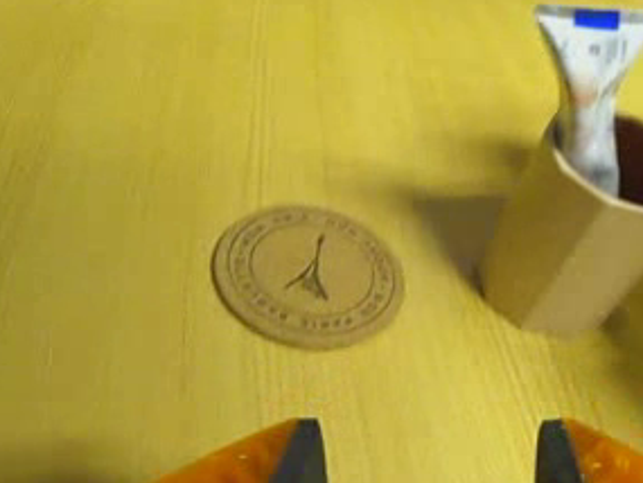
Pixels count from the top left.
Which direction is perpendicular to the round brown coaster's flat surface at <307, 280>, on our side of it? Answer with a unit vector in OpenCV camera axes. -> (0.19, -0.61, -0.77)
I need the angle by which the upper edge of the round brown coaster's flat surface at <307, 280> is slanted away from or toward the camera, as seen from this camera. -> 35 degrees away
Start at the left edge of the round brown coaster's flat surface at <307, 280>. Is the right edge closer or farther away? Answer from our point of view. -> Farther away
